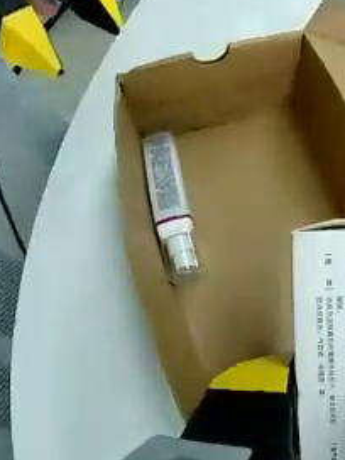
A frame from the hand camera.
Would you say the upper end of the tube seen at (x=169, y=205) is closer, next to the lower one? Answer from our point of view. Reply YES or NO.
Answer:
NO
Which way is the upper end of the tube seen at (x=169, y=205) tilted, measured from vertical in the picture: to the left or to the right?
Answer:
Left.
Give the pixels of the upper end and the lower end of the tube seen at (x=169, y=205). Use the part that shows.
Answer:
(x=155, y=133) and (x=188, y=276)
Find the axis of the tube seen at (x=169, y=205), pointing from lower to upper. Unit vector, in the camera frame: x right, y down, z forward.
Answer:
[-0.23, -0.91, 0.35]
